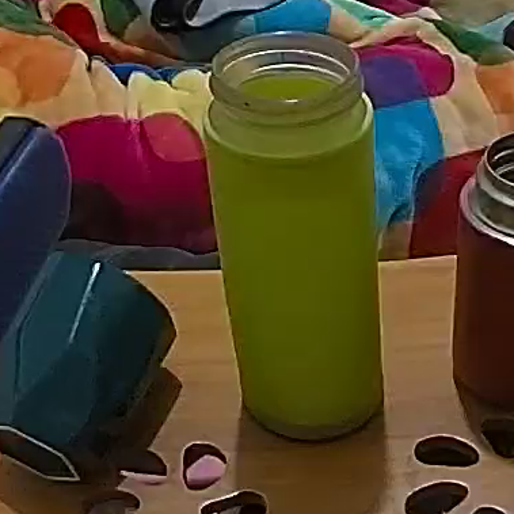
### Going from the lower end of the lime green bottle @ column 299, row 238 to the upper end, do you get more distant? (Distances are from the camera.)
no

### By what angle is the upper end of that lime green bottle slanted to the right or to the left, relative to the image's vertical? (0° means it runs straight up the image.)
5 deg left

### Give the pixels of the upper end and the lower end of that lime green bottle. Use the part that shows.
column 285, row 33 and column 319, row 441

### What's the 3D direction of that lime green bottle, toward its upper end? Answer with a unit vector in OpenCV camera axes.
[-0.08, -0.78, -0.62]

